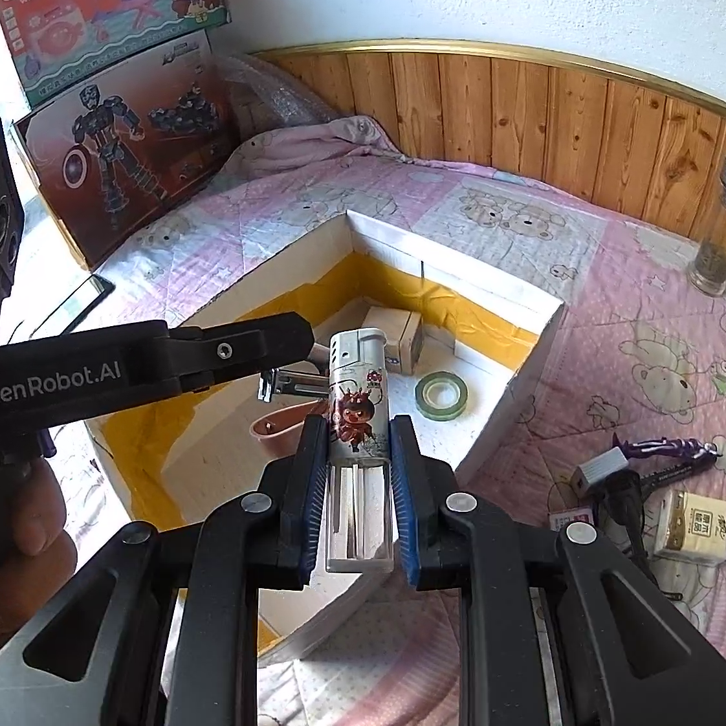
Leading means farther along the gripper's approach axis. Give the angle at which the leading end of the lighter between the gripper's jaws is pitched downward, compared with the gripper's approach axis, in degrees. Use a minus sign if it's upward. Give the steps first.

Ends: upper (357,328); lower (361,572)
Axis, lower to upper (right, down, forward): x=-0.02, y=-0.84, z=0.55
Fingers: x=-0.02, y=-0.35, z=0.94
Result: -36

